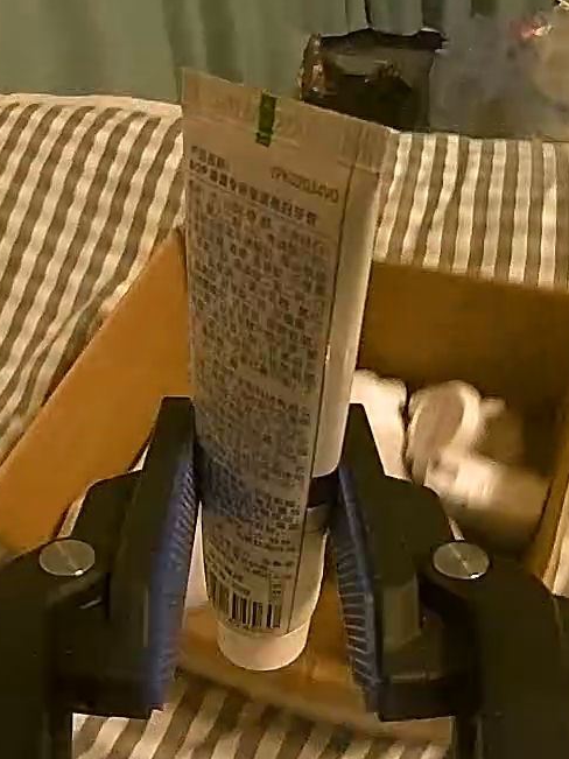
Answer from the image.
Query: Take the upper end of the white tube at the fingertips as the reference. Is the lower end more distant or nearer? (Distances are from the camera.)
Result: More distant
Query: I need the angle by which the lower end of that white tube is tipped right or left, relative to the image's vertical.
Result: 3° left
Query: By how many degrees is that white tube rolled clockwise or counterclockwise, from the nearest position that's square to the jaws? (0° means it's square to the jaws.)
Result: 2° clockwise
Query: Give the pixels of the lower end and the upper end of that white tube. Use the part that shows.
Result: column 250, row 670 and column 285, row 74
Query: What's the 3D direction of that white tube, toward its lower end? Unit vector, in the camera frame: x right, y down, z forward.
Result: x=-0.06, y=0.84, z=0.54
